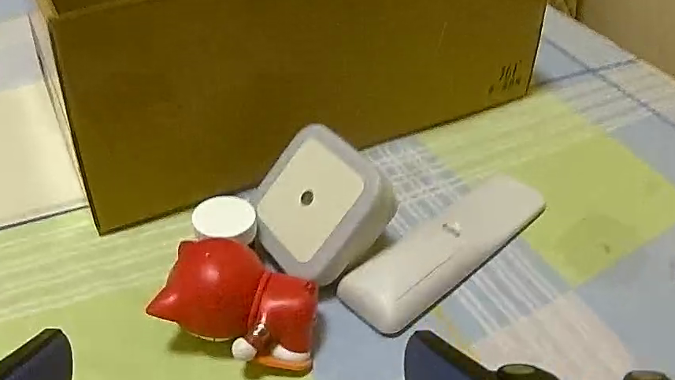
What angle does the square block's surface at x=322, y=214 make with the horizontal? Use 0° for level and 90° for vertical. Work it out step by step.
Normal (right, down, forward): (-0.53, -0.31, -0.79)
Up: (0.06, -0.77, -0.63)
Result: 45°
